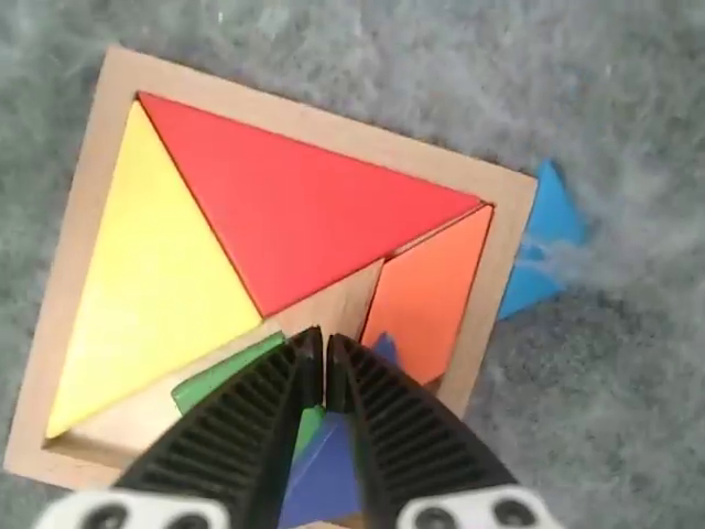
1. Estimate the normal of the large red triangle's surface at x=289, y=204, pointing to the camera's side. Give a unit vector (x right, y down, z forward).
[0.05, 0.07, -1.00]
